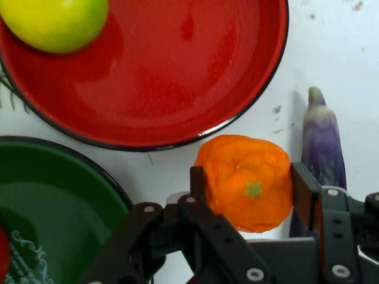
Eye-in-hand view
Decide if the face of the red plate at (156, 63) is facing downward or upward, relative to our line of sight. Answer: Upward
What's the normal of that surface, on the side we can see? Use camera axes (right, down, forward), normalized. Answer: x=0.02, y=-0.21, z=-0.98
